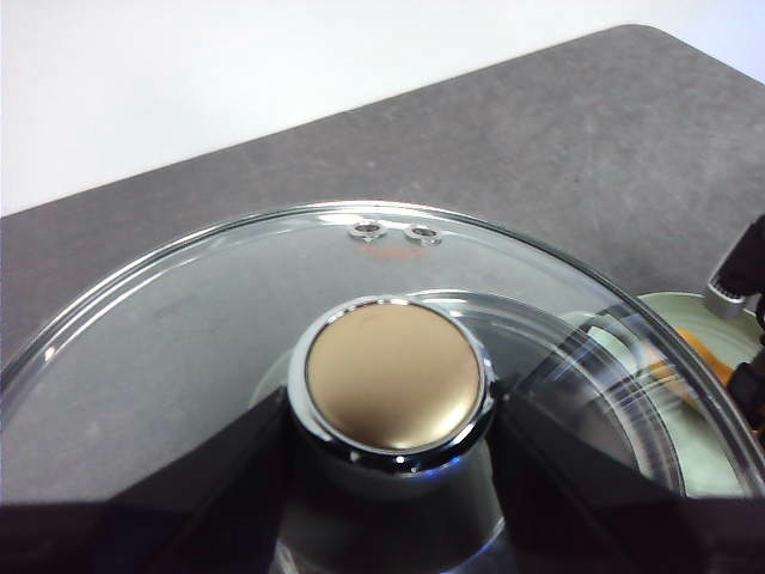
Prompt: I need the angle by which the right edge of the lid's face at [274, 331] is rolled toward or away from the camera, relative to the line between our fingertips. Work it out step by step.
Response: Normal (right, down, forward): (0.06, -0.62, -0.78)
Line between the fingertips: (1.00, -0.01, -0.02)
Result: Away by 4°

